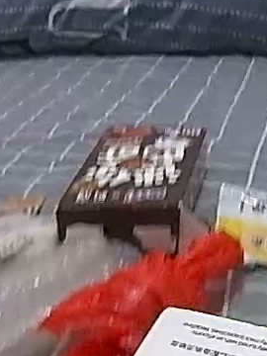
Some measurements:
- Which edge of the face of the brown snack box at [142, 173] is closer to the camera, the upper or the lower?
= lower
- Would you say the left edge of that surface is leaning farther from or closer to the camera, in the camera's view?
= farther
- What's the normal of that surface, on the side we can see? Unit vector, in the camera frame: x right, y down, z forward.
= [-0.09, -0.89, -0.44]
